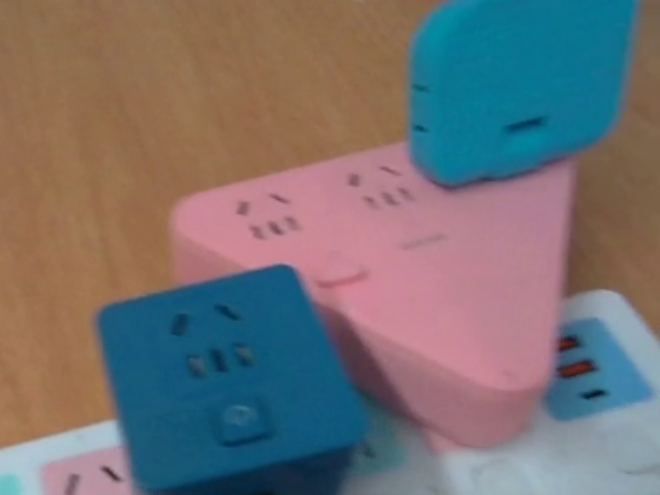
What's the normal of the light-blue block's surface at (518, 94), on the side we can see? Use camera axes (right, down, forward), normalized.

x=0.40, y=0.37, z=-0.84

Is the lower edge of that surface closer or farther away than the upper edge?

farther away

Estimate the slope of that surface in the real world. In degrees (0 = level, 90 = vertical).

64°

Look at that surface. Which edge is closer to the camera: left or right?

the left edge

